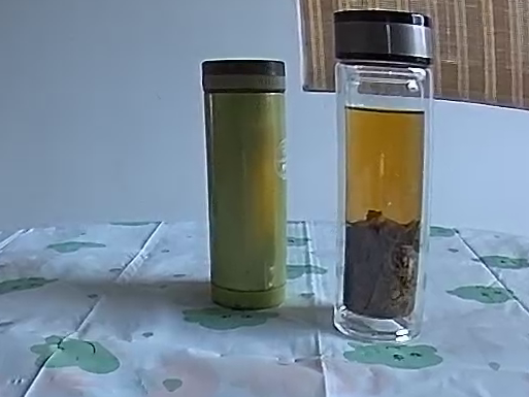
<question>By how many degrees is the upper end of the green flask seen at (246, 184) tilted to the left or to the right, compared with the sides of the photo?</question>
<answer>2 degrees left.</answer>
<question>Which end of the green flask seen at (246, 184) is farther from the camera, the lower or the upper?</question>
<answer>Lower.</answer>
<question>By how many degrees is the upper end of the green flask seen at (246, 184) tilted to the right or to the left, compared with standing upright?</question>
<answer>0 degrees.</answer>
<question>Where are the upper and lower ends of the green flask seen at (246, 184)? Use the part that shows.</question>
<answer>(240, 59) and (249, 309)</answer>
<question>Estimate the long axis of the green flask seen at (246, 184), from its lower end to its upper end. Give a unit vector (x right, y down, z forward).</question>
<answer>x=-0.01, y=-0.99, z=-0.16</answer>
